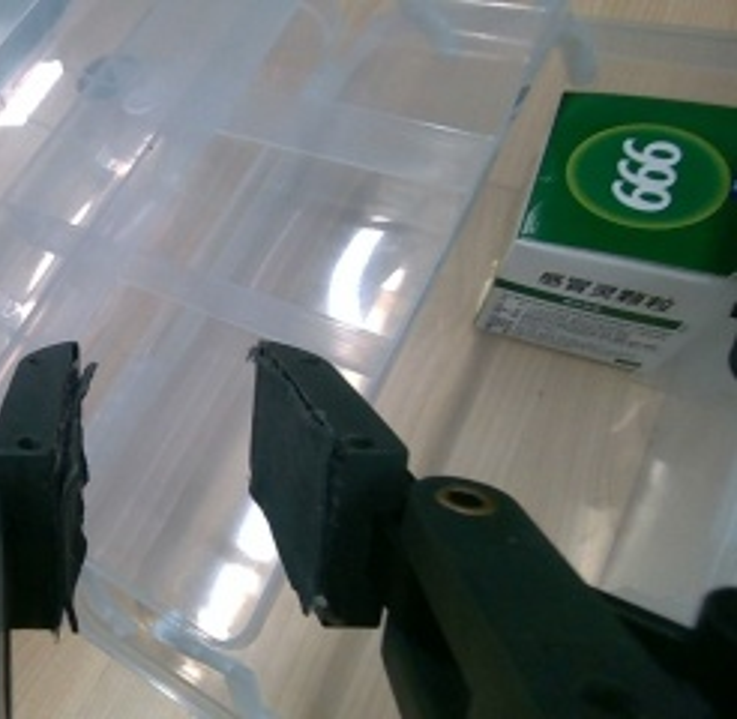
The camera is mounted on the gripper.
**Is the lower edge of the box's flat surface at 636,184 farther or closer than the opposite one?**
Closer.

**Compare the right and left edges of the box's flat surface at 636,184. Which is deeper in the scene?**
The right edge.

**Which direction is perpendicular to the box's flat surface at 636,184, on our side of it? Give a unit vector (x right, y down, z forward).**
(0.08, -0.43, -0.90)

